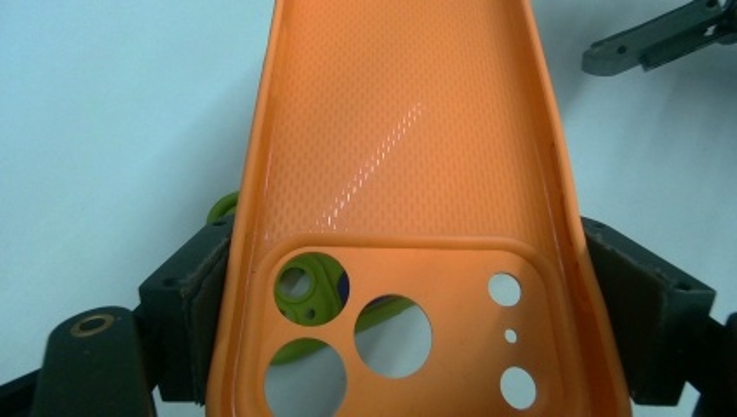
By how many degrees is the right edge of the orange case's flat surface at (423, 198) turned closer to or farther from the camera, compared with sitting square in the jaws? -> farther from the camera by 3 degrees
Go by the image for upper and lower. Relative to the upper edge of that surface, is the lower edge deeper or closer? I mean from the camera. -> closer
